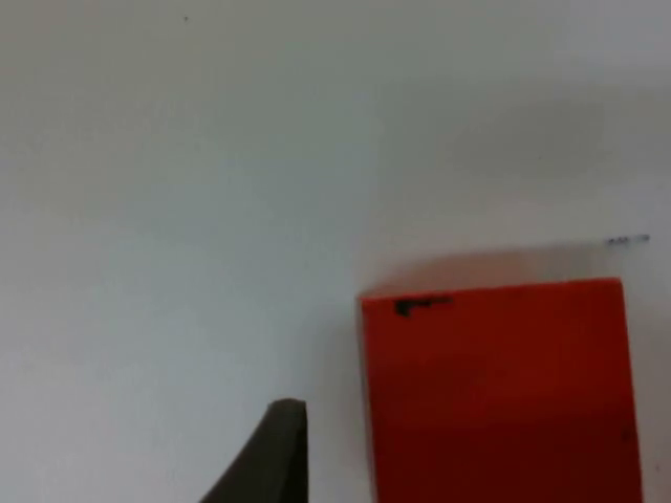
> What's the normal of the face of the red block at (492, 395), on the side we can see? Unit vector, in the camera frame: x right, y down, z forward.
(0.04, -0.07, -1.00)
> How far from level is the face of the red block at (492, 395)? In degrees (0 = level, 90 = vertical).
1°
